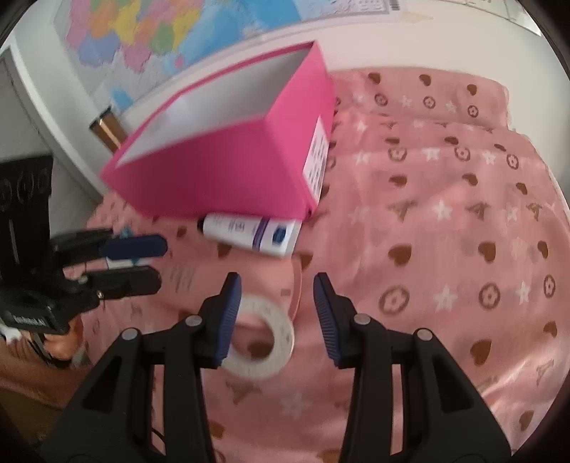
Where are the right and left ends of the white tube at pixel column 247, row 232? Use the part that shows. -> column 298, row 242 and column 197, row 222
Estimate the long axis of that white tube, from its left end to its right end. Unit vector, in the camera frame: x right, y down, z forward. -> [0.94, 0.17, -0.29]
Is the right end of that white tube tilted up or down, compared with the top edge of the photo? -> down
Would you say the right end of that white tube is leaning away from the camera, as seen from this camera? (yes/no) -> no
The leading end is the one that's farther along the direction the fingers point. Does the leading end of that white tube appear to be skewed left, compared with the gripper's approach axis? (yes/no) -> yes
